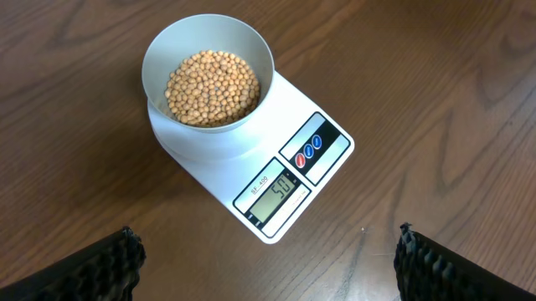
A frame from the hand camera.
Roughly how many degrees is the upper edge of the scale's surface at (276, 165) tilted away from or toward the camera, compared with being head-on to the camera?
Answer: 9 deg away from the camera.
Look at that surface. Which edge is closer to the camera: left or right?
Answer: The left edge.
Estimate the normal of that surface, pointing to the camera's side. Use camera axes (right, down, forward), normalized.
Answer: [0.13, -0.20, -0.97]
